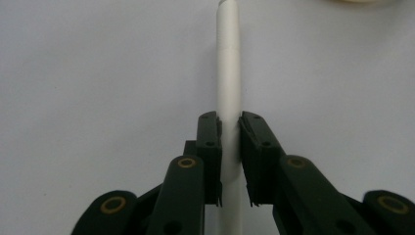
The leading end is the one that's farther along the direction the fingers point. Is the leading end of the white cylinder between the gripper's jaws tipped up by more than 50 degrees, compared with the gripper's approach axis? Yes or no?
Yes
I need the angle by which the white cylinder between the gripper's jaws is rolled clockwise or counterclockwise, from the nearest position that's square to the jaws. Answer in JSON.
{"direction": "counterclockwise", "degrees": 1}
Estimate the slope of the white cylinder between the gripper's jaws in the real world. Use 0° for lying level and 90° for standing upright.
3 degrees
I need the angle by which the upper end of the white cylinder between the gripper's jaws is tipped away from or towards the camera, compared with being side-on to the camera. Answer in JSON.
{"direction": "away", "degrees": 11}
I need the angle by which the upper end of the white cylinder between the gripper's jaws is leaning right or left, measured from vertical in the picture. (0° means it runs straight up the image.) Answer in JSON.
{"direction": "left", "degrees": 2}
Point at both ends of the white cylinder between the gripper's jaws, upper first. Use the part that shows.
(225, 0) and (233, 234)
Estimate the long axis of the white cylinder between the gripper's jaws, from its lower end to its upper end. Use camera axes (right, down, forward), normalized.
[-0.02, -0.99, 0.15]
